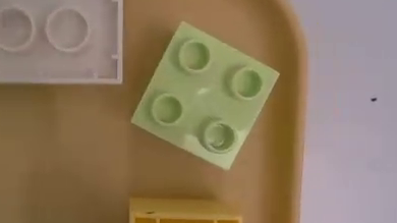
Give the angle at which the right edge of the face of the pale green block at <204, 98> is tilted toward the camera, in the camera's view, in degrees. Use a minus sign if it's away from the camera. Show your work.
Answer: Normal (right, down, forward): x=0.16, y=0.02, z=-0.99
Result: -10
